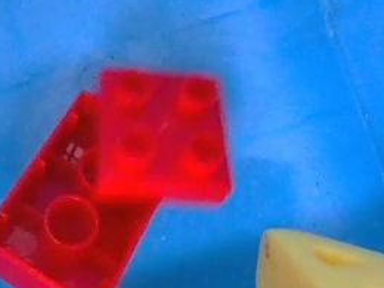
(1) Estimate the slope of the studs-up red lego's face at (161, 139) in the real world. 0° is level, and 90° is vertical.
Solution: 26 deg.
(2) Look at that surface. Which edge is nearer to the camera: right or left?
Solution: Left.
